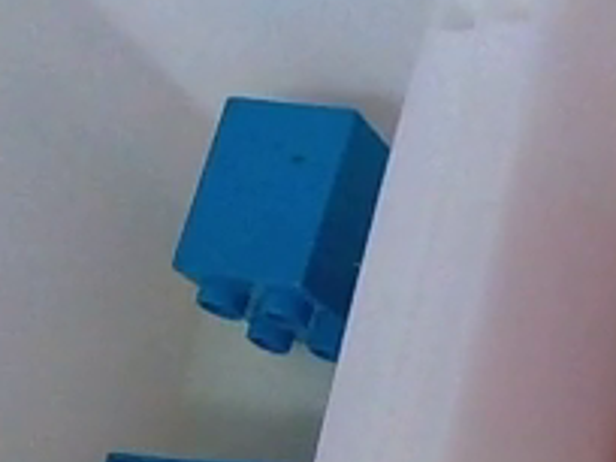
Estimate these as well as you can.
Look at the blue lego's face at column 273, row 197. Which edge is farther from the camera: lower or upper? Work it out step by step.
Normal (right, down, forward): x=-0.54, y=-0.46, z=-0.71
Result: upper
